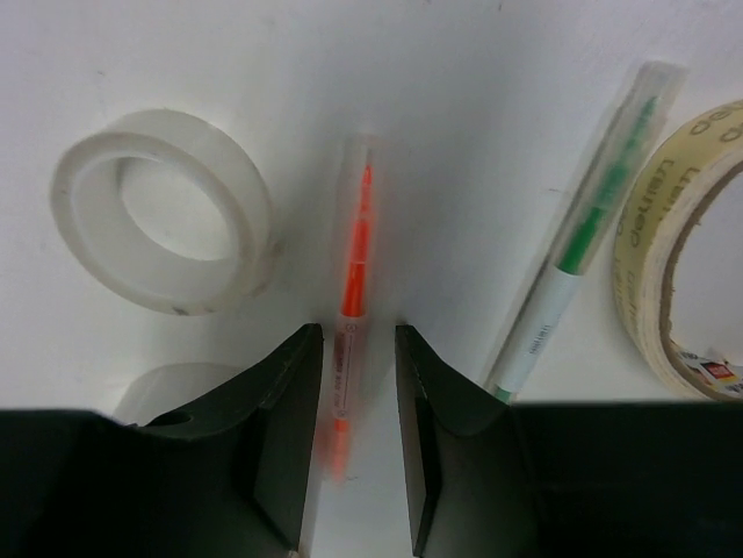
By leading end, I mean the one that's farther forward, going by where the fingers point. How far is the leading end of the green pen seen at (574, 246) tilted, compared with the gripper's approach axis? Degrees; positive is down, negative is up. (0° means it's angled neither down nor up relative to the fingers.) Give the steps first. Ends: upper (665, 63); lower (498, 398)
Axis, lower to upper (right, down, forward): (0.18, -0.81, -0.55)
Fingers: (0.00, -0.77, 0.64)
Result: -74
